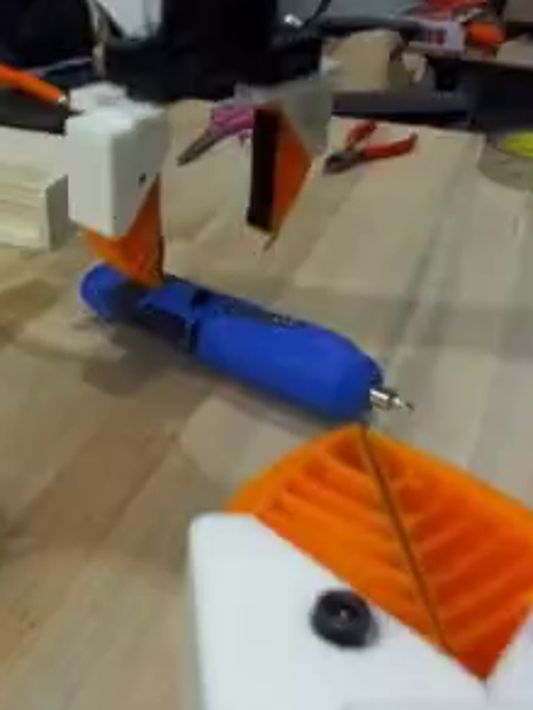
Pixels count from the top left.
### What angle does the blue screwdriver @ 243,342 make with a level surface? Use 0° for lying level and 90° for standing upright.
1 degree

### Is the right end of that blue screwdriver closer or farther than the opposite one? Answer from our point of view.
Closer

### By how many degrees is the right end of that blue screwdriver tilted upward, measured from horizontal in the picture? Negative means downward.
-22

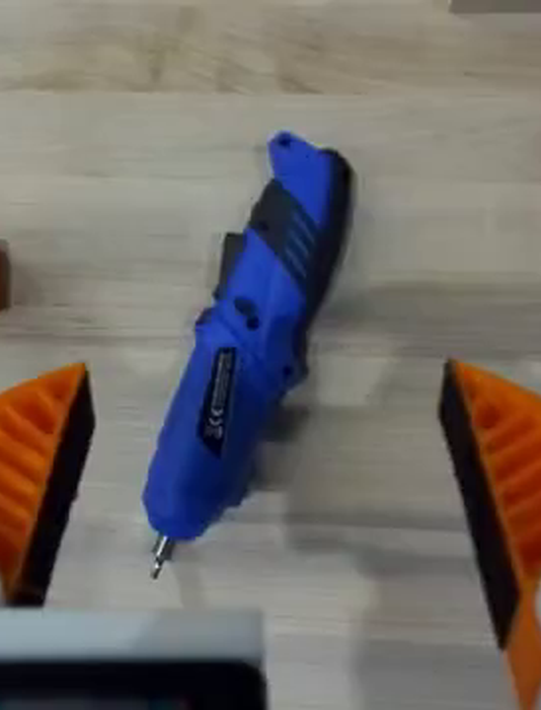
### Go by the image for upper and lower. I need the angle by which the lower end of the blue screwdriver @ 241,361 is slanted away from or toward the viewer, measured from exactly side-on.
Toward by 1 degree

